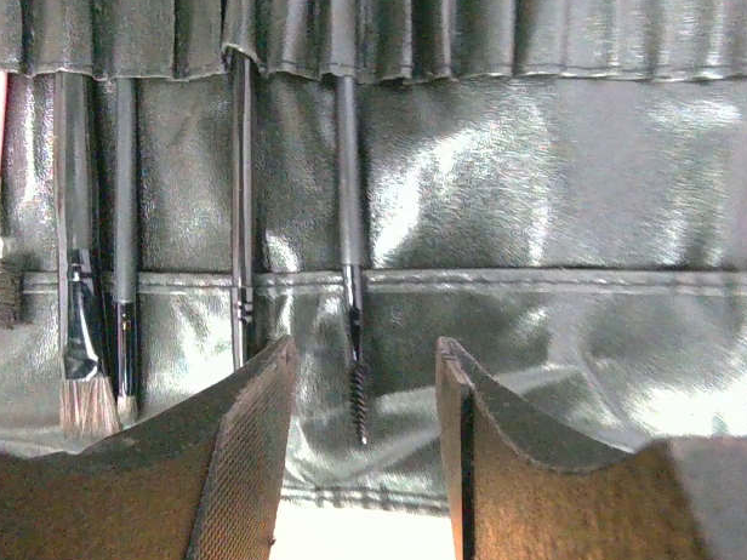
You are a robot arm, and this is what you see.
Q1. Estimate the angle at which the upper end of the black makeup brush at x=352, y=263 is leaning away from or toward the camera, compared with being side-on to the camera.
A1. 4° toward

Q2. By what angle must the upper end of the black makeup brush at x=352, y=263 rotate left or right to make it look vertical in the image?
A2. turn it 2° right

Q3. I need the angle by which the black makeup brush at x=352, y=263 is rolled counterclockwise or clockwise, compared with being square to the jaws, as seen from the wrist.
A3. 3° counterclockwise

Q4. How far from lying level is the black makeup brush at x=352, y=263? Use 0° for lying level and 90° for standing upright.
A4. 1°

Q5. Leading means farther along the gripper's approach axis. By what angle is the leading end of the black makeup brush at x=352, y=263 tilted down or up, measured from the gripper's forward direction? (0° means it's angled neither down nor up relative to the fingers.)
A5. 46° up

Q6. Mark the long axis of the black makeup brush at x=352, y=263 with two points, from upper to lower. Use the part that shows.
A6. x=344, y=76 and x=360, y=444

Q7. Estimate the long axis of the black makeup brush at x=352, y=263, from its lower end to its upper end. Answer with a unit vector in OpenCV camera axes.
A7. x=-0.04, y=-0.99, z=-0.09

